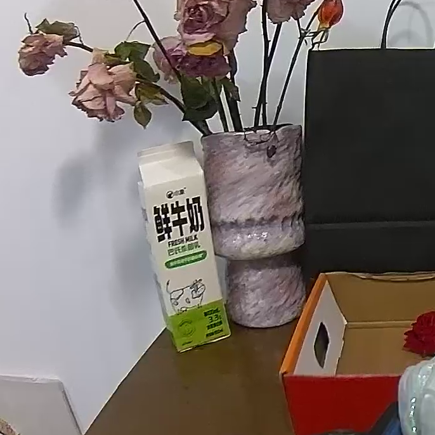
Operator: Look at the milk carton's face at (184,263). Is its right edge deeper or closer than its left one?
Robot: deeper
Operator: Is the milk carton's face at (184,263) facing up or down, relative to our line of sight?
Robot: down
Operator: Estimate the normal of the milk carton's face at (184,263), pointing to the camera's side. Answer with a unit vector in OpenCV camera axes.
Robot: (0.25, 0.13, -0.96)
